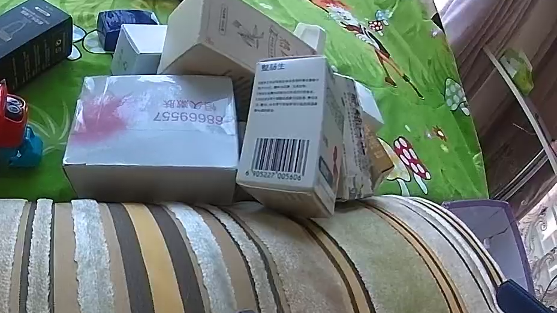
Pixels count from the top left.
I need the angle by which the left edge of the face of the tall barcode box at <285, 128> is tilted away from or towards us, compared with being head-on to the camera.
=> 23° away.
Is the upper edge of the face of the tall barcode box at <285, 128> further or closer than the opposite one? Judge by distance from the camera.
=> Further.
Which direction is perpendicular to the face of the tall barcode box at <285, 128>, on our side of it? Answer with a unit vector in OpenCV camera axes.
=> x=-0.37, y=-0.38, z=-0.85
